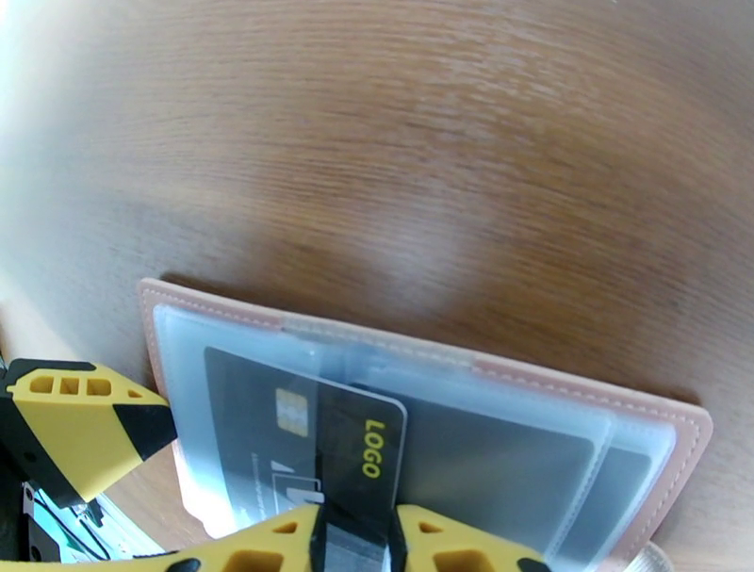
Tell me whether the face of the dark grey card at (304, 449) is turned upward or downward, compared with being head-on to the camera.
down

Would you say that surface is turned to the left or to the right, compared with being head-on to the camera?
left

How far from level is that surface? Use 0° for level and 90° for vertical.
4°

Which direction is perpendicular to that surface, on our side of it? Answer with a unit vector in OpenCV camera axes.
x=-0.39, y=0.18, z=-0.90

